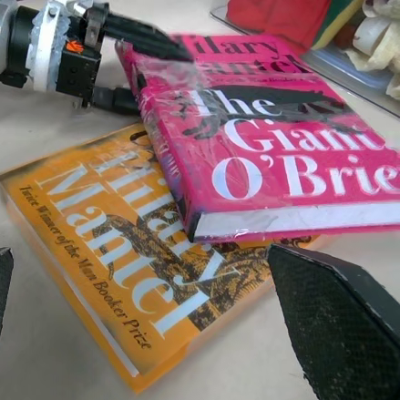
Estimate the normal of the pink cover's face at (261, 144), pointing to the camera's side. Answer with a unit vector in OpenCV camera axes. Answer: [0.25, -0.67, -0.70]
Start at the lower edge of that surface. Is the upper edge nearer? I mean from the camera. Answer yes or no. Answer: no
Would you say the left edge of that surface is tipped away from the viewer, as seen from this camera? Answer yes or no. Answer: no
